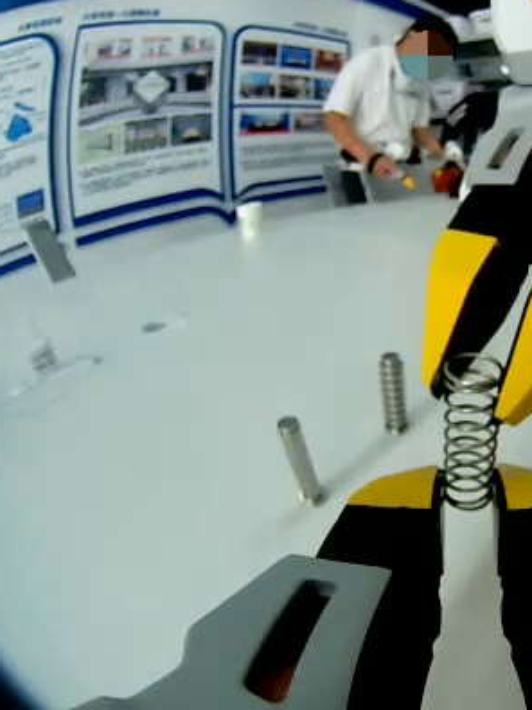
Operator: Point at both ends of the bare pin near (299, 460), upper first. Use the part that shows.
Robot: (285, 416) and (316, 504)
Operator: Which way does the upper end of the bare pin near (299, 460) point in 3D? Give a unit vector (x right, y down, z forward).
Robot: x=-0.20, y=-0.86, z=-0.46
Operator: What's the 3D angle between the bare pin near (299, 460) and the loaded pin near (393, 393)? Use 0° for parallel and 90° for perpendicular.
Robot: 1°
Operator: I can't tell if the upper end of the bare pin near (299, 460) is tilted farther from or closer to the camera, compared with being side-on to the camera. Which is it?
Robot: closer to the camera
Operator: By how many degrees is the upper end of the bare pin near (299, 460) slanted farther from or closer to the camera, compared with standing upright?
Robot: 0°
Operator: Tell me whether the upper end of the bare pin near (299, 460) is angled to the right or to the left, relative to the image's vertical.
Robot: to the left
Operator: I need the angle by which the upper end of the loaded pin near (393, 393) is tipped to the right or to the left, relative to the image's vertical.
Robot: 5° to the left
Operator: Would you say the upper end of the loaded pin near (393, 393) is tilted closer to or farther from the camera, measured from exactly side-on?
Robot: closer to the camera
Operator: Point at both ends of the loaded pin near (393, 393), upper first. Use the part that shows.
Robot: (390, 352) and (397, 434)
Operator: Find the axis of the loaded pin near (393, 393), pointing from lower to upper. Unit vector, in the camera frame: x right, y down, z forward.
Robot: x=-0.19, y=-0.87, z=-0.46
